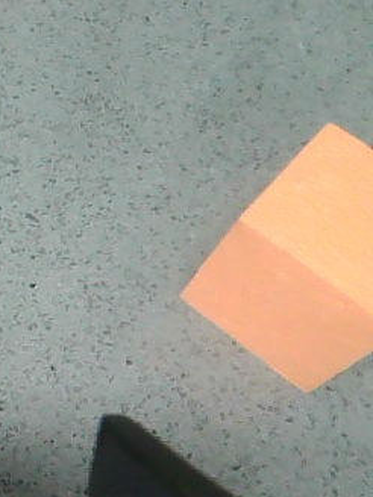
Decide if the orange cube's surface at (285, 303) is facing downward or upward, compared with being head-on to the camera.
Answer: down
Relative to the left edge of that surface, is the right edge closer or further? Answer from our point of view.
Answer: closer
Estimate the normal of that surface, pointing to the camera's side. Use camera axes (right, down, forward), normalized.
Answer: (-0.54, 0.62, -0.57)
